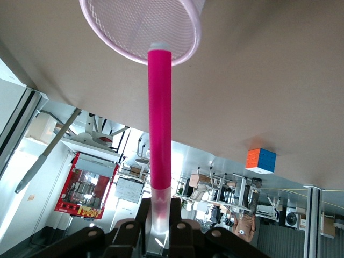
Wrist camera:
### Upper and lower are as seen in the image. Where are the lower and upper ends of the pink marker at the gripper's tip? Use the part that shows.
(x=160, y=233) and (x=160, y=43)

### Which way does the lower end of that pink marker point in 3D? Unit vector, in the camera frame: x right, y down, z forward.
[-0.01, 0.99, 0.17]

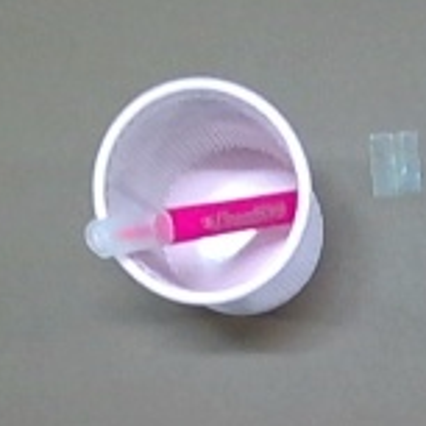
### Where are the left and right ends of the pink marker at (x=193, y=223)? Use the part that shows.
(x=86, y=241) and (x=298, y=205)

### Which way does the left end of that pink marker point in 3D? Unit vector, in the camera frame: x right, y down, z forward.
[-0.75, 0.14, -0.65]

